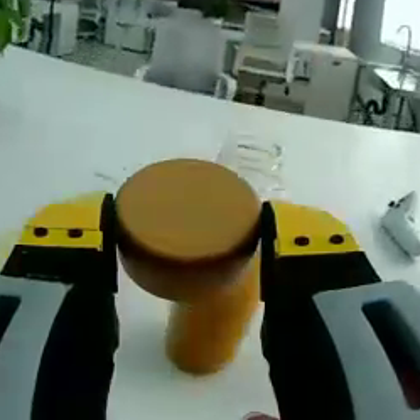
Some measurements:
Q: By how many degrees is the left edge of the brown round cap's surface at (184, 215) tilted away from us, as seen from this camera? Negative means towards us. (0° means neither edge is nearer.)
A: -3
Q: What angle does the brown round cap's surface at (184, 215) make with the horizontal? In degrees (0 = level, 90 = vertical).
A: 18 degrees.
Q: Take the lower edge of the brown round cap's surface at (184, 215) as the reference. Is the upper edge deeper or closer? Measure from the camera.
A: Deeper.
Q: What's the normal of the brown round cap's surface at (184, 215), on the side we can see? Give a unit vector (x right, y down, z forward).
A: (0.08, -0.62, -0.78)
